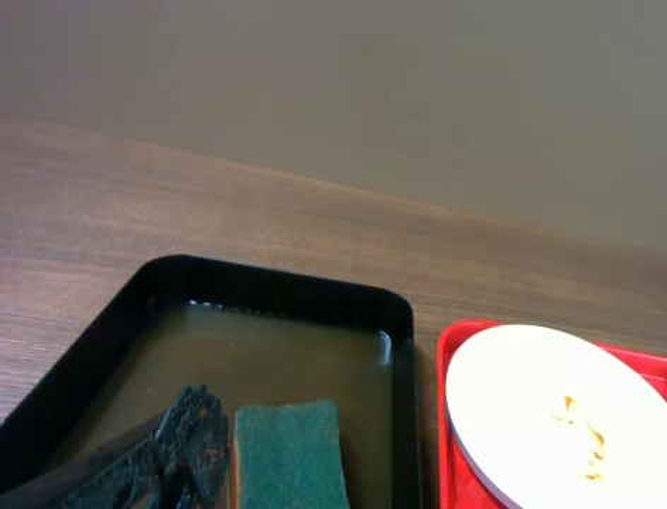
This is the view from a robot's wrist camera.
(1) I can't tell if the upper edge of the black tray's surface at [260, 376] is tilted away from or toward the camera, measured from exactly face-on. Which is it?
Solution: away
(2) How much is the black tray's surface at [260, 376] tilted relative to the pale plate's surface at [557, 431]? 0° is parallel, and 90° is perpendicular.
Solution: 1°
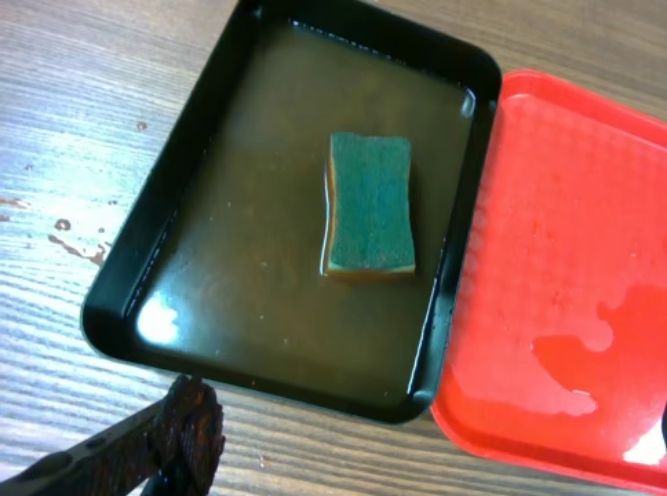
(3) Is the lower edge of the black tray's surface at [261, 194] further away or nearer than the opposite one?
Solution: nearer
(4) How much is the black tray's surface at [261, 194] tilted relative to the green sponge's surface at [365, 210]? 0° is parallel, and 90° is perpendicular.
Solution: 1°
